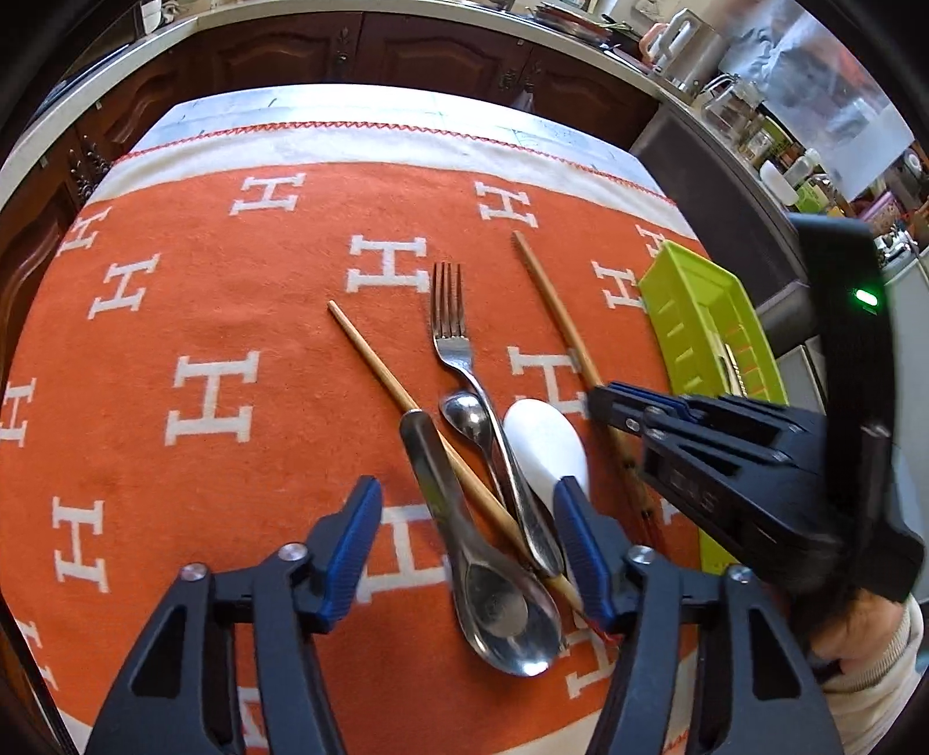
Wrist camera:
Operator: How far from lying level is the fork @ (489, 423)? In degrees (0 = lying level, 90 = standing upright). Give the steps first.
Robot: Ends: upper (423, 269); lower (554, 576)
Axis, lower to upper (right, down, forward): (-0.36, -0.85, 0.38)
Up: (0.29, -0.41, -0.86)
Result: 5°.
